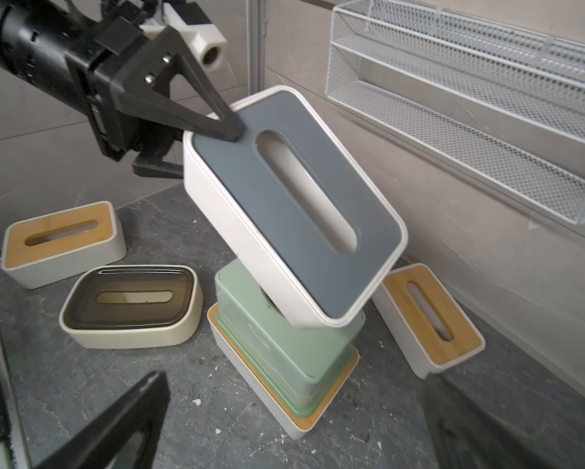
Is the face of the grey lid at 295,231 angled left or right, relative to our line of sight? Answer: right
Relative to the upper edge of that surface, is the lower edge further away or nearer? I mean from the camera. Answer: nearer
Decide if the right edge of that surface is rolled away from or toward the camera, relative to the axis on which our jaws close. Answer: away
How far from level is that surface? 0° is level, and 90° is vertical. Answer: 27 deg
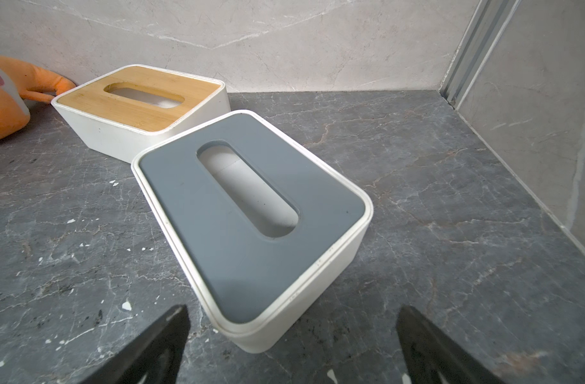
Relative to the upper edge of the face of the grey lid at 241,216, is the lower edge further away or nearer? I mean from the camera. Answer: nearer
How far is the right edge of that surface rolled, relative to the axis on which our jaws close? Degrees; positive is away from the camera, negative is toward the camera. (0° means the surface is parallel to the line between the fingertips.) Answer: -1
